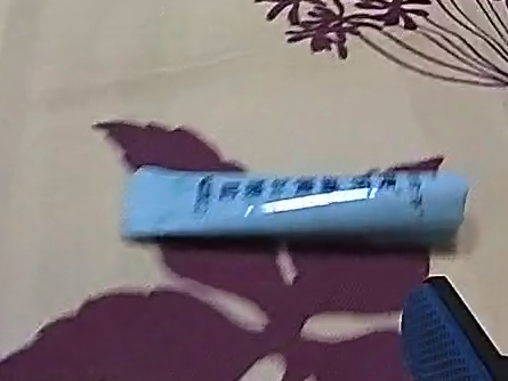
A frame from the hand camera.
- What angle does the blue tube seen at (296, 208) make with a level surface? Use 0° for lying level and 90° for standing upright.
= 8°
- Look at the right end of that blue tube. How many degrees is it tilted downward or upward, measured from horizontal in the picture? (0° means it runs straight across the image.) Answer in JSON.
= {"direction": "down", "degrees": 1}
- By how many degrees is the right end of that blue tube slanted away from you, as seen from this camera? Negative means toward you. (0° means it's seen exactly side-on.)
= -2
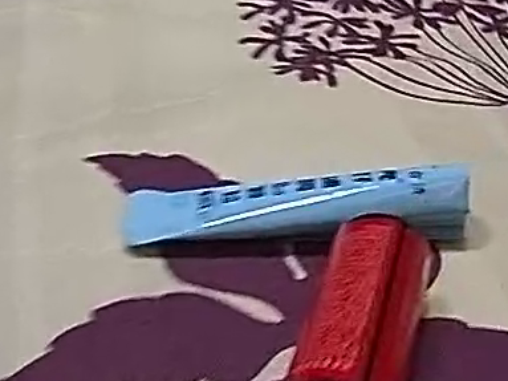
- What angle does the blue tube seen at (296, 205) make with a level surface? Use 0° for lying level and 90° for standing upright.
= 10°
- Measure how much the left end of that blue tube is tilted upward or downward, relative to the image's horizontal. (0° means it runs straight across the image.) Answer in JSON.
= {"direction": "down", "degrees": 6}
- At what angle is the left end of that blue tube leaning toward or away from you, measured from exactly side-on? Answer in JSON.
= {"direction": "away", "degrees": 1}
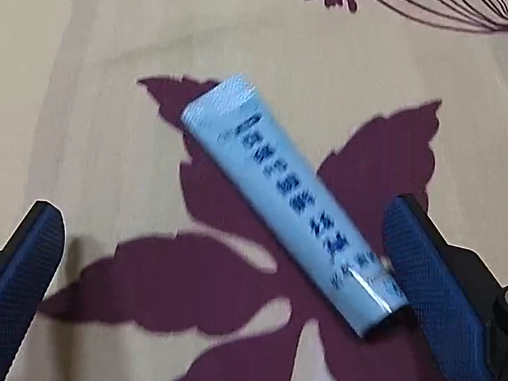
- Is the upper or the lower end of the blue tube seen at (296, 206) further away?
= upper
